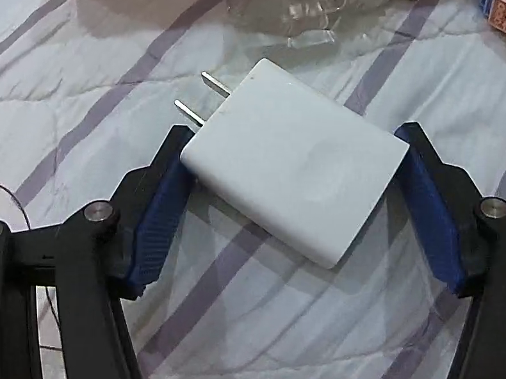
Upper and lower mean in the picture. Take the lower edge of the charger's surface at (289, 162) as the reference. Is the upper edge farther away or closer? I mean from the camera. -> Farther away.
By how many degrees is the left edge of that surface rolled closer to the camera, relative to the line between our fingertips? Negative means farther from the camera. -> 1
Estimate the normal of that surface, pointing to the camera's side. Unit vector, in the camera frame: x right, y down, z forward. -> (-0.05, -0.20, -0.98)
